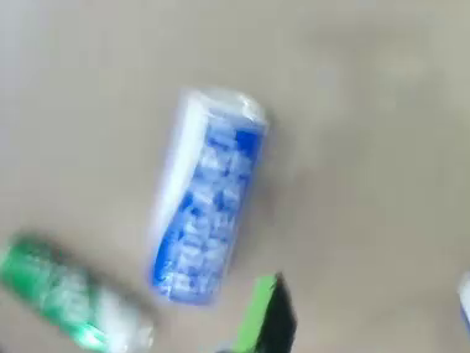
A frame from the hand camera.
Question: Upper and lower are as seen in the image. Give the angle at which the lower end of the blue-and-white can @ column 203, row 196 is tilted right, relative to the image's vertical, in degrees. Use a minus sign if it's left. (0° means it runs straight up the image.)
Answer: -12

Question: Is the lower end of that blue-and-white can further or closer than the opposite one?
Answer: further

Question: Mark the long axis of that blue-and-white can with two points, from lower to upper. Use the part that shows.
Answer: column 183, row 303 and column 230, row 90

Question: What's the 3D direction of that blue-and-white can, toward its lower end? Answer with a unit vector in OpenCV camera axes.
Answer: (-0.24, 0.92, 0.30)

